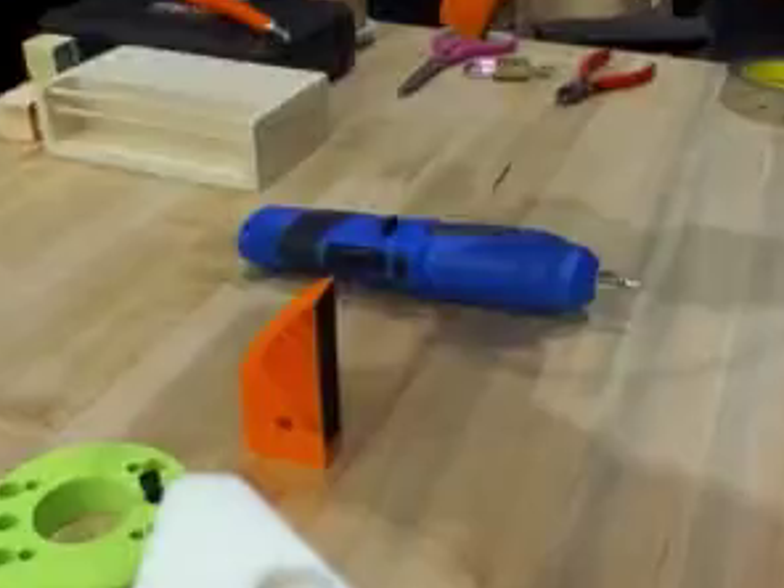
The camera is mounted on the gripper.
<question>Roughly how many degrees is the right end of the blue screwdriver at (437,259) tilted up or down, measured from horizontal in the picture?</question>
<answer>Down by 8°</answer>
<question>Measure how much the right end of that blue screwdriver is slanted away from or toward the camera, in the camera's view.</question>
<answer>Toward by 16°</answer>
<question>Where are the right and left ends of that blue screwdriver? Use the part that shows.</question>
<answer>(636,286) and (239,233)</answer>
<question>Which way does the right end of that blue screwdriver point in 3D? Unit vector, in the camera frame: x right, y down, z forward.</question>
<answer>[0.94, 0.14, -0.30]</answer>
